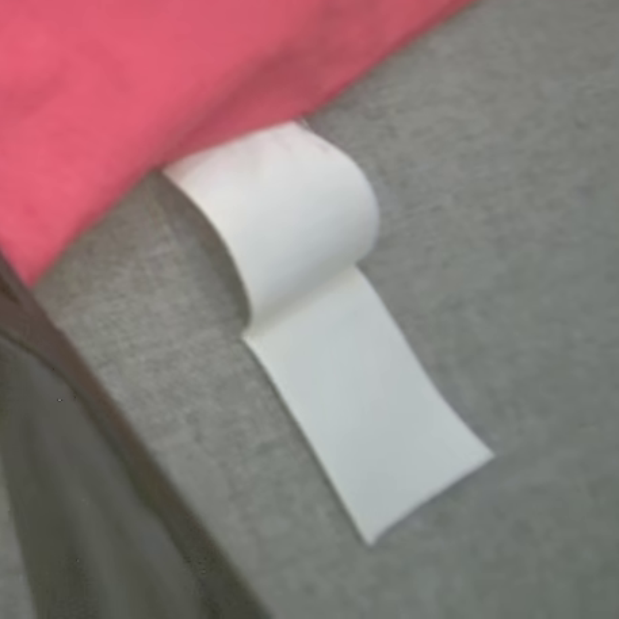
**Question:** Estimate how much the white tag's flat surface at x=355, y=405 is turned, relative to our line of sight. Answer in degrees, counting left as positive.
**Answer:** -43

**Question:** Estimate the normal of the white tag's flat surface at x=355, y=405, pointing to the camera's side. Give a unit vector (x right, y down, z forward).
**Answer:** [0.66, -0.13, -0.74]

